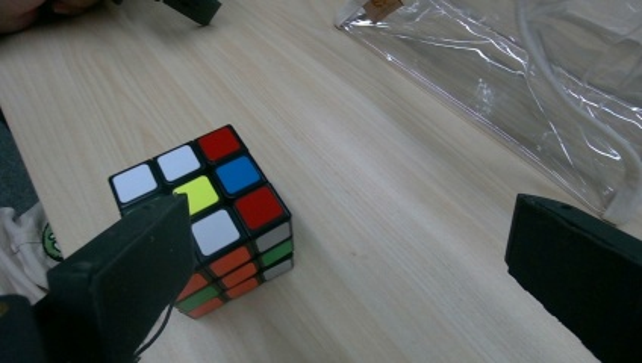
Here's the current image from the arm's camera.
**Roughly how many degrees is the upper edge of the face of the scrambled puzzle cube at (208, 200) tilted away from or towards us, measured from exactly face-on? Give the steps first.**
Normal (right, down, forward): (-0.01, -0.51, -0.86)
Result: 29° away from us

